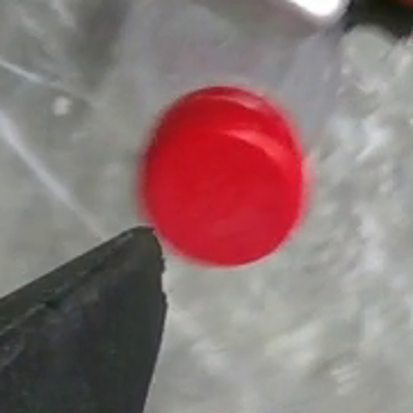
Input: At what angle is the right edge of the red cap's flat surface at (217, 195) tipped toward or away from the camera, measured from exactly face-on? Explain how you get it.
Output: Normal (right, down, forward): (-0.01, 0.41, -0.91)
Result: 0 degrees
